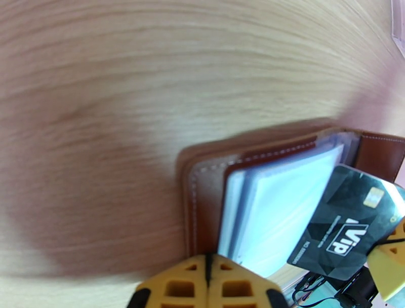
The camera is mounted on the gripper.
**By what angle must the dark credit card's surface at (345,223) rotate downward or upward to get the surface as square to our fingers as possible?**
0°

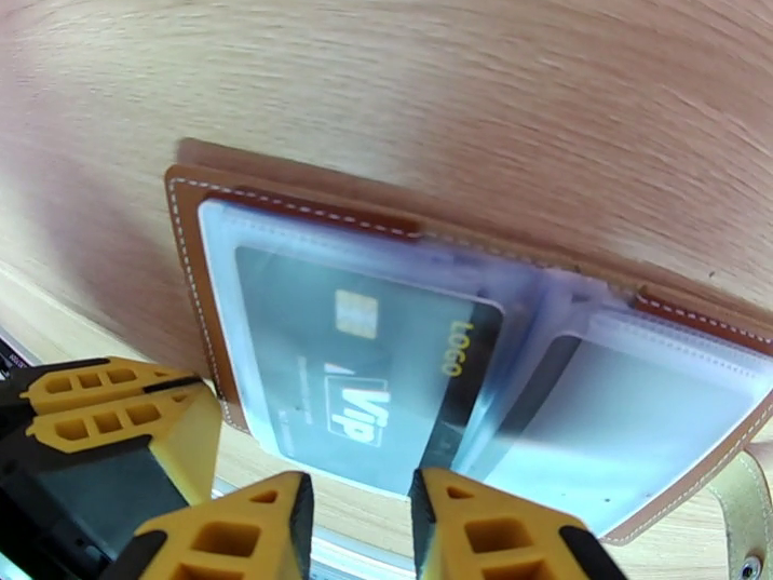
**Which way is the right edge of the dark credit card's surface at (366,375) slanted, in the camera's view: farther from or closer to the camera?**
closer

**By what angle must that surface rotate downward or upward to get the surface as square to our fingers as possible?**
turn it up by 7°

